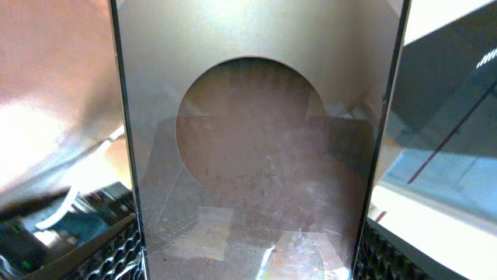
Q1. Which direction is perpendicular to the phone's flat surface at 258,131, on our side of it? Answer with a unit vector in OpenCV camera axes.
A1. (-0.01, 0.31, -0.95)

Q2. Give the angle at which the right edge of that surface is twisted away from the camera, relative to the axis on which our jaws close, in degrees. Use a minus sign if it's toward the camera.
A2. 0

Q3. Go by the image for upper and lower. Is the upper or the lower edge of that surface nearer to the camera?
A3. upper

